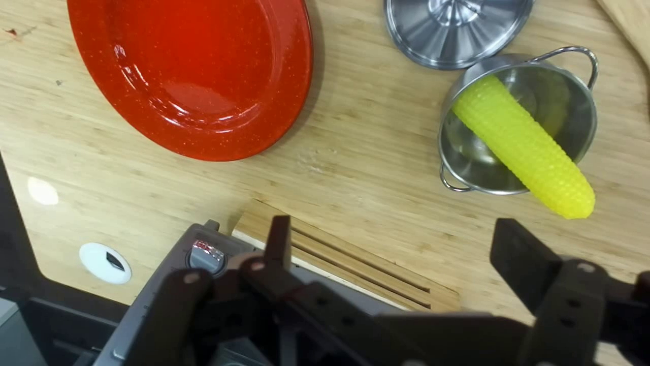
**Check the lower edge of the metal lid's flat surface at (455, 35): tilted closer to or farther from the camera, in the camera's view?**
farther from the camera

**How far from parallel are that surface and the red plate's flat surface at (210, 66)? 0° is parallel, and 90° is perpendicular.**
2°

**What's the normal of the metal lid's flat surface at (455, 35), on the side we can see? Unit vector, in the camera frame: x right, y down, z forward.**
(-0.24, 0.49, -0.84)

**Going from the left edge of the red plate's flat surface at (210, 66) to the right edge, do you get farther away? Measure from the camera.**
no

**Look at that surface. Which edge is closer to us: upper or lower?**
the upper edge

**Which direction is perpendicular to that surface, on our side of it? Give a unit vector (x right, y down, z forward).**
(-0.24, 0.51, -0.82)

